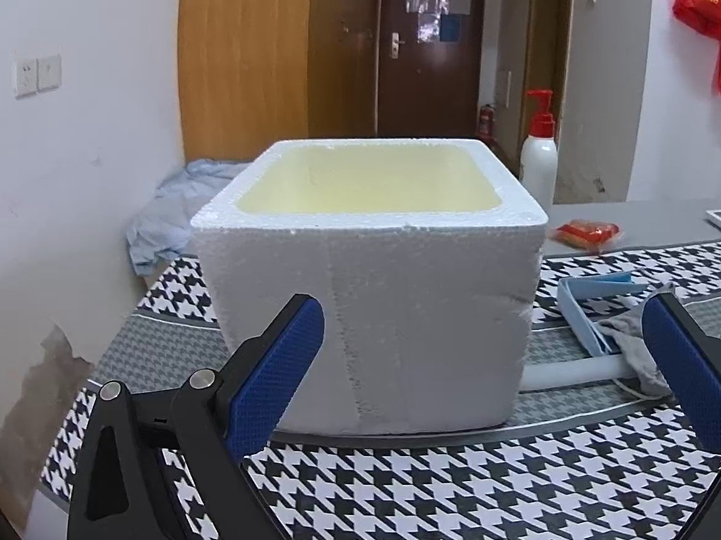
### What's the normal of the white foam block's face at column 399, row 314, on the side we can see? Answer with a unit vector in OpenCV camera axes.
(-0.06, 0.54, -0.84)

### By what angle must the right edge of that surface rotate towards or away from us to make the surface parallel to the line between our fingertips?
Turn it towards us by 12 degrees

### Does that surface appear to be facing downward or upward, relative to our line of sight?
Down

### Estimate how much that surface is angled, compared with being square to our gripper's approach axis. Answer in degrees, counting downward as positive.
5

